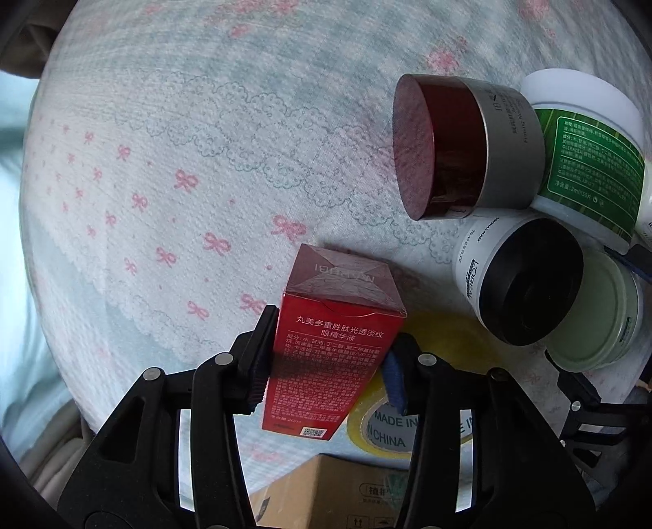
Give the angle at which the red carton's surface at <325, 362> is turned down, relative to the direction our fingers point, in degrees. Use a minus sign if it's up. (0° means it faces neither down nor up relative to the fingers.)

5

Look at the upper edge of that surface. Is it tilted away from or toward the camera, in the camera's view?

Toward.

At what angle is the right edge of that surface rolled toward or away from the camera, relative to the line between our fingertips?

Toward by 1 degree.

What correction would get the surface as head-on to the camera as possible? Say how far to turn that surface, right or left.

Turn it right by 1 degree.

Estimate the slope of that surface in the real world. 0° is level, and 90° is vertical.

6 degrees.

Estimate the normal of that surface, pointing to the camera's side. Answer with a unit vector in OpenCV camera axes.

(-0.01, 0.40, -0.92)

